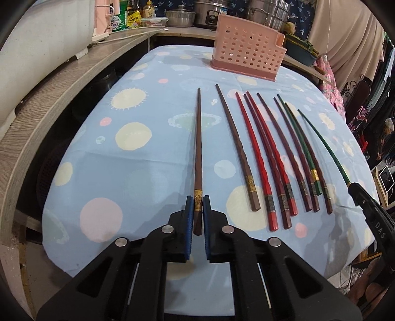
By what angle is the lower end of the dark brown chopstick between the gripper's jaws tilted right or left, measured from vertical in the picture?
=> 0°
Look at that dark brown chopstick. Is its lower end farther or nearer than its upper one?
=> nearer
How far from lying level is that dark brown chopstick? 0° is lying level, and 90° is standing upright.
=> 5°
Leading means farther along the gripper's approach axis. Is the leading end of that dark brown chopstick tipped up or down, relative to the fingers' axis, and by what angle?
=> 36° up
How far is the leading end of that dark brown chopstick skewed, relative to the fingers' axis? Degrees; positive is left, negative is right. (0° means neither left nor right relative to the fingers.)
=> -1
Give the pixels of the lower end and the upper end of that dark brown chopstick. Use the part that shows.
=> column 197, row 235 and column 198, row 88
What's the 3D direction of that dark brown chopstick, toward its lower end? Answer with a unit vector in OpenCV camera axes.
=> [-0.01, 0.78, -0.62]
